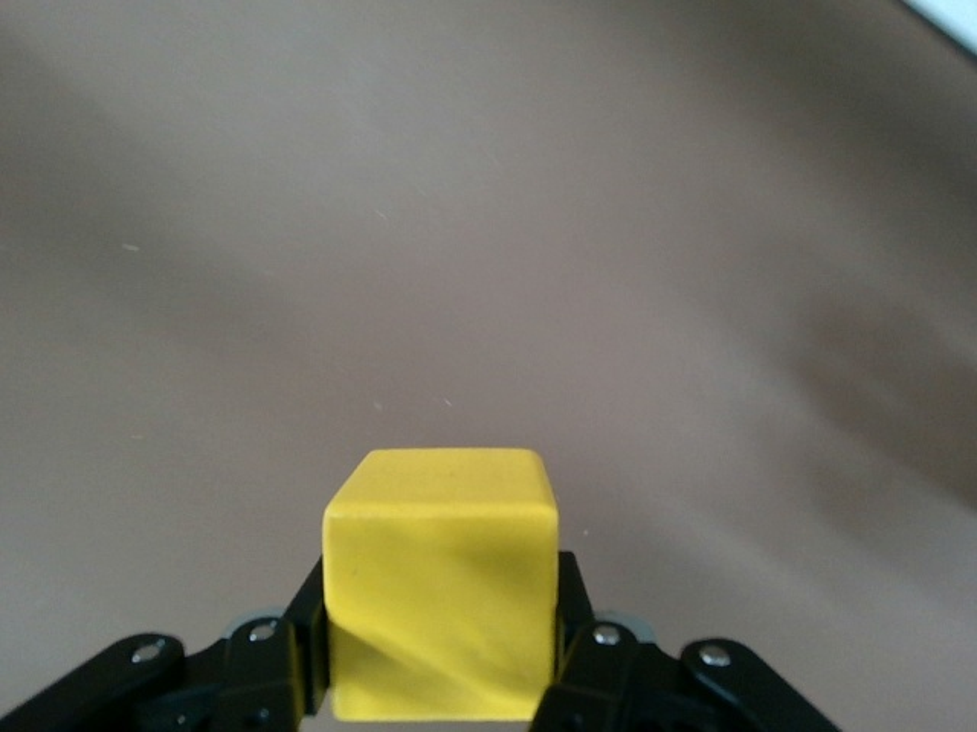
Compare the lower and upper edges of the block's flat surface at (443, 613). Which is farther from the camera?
the lower edge
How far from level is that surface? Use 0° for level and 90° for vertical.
5°
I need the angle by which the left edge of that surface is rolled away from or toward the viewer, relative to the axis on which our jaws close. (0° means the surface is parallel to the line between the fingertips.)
2° away from the viewer
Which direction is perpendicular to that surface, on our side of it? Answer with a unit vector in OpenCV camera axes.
x=-0.03, y=0.08, z=-1.00
